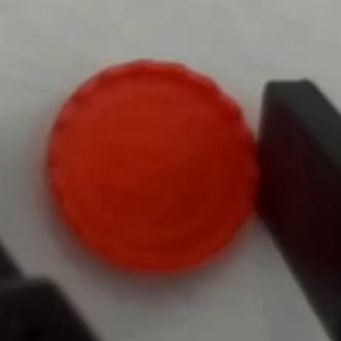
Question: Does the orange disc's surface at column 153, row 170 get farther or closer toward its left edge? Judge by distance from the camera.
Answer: closer

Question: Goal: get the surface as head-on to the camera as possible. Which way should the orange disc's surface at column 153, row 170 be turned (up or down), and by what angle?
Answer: turn it down by 8°

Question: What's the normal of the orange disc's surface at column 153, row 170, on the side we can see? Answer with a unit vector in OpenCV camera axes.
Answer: (0.18, -0.14, -0.97)

